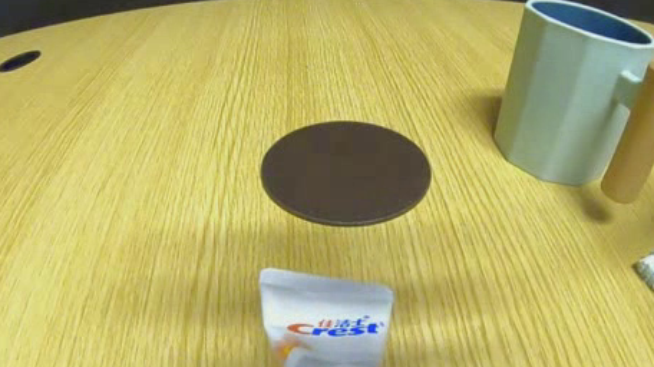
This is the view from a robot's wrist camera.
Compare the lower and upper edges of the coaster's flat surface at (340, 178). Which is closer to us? The lower edge
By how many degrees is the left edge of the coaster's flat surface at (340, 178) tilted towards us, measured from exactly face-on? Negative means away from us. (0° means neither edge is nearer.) 2
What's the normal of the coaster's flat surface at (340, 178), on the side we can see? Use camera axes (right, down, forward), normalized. x=0.00, y=-0.72, z=-0.70
